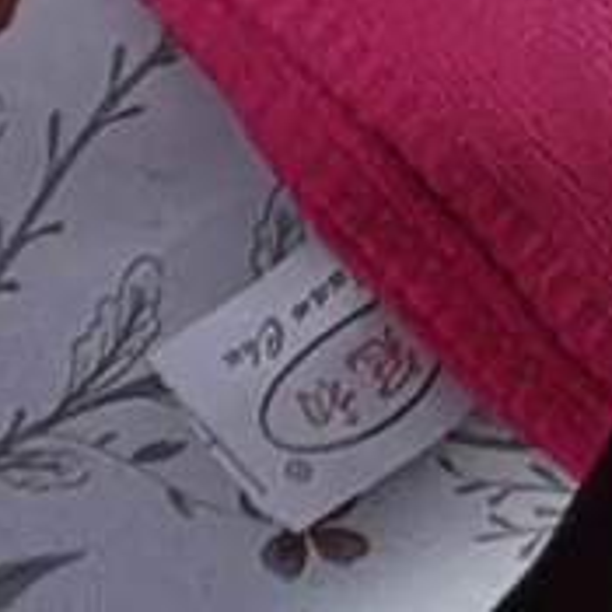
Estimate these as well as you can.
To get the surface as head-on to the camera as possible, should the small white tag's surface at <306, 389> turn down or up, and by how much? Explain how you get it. Normal (right, down, forward): (-0.08, 0.20, -0.98)
Result: turn it up by 16°
